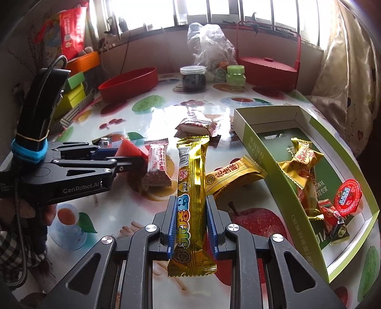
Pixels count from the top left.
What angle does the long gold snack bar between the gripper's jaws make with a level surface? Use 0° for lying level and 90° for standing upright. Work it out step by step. Ends: upper <191, 135>; lower <191, 278>
Axis, lower to upper (right, down, forward): [0.00, -0.81, 0.59]
Up: [-0.09, -0.70, -0.71]
Result: 8°
